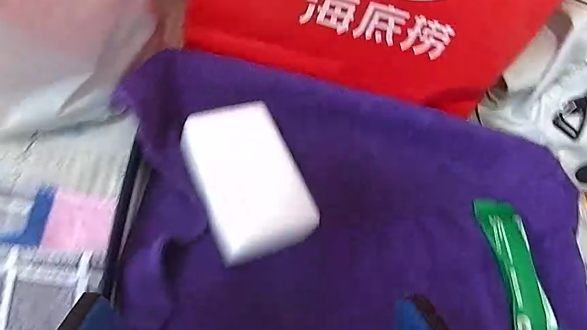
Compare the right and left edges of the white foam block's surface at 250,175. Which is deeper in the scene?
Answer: Right
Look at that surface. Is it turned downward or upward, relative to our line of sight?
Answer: Up
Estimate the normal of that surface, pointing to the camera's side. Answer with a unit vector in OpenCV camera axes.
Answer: (0.31, -0.47, -0.83)
